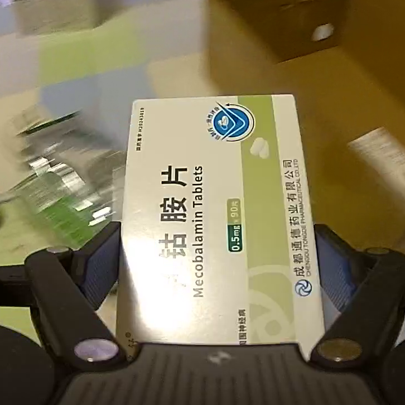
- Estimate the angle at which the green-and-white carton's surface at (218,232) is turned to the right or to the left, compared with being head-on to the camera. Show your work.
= Normal (right, down, forward): x=-0.07, y=-0.39, z=-0.92
Result: left by 2°
